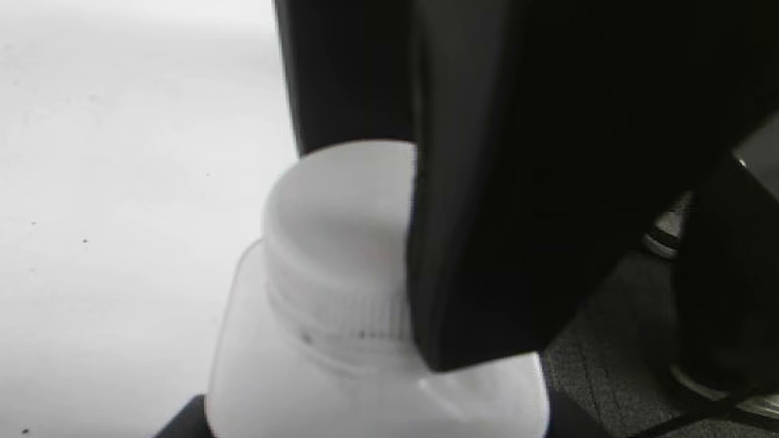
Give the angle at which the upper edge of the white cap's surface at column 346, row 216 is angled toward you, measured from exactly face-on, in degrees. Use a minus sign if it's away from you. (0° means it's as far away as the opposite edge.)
-44
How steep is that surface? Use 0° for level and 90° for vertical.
5 deg
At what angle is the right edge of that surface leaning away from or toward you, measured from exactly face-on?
7 deg away
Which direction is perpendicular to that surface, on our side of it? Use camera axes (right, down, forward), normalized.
x=0.13, y=-0.68, z=-0.72
